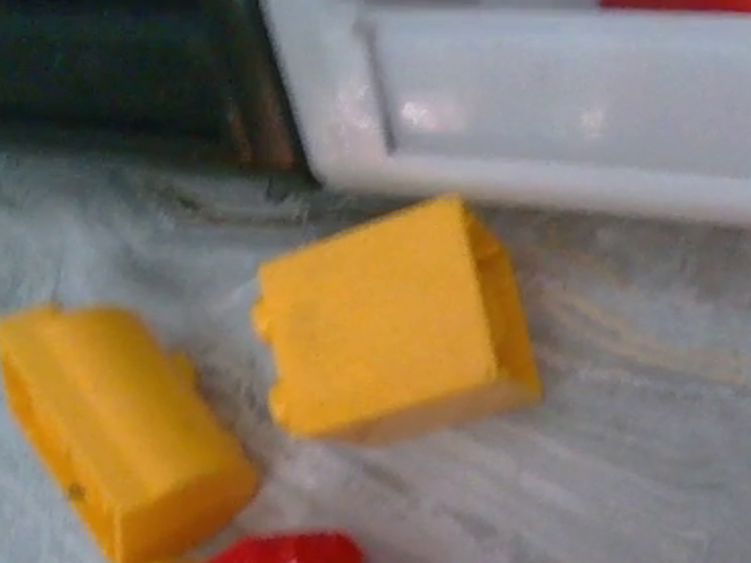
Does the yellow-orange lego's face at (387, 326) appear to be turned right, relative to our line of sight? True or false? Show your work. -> Normal (right, down, forward): [-0.41, -0.23, -0.88]
Result: False.
